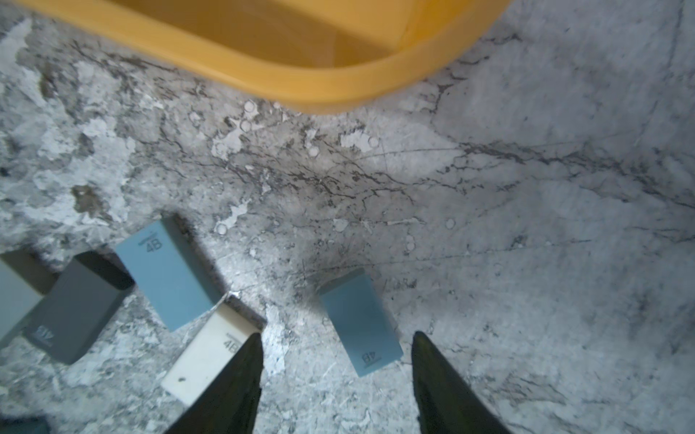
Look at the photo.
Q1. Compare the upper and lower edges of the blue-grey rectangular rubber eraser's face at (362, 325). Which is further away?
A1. The lower edge.

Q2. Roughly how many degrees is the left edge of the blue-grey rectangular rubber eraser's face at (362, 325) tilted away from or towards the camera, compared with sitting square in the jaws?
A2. Towards the camera by 3°.

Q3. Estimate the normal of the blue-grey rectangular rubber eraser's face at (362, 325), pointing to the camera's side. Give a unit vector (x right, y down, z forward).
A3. [0.08, 0.12, -0.99]

